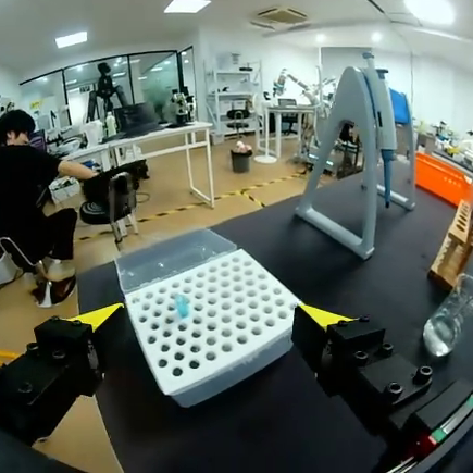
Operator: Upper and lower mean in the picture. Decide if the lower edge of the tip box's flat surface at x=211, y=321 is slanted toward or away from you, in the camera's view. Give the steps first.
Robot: Normal (right, down, forward): x=0.01, y=-0.82, z=-0.57
Result: Toward me
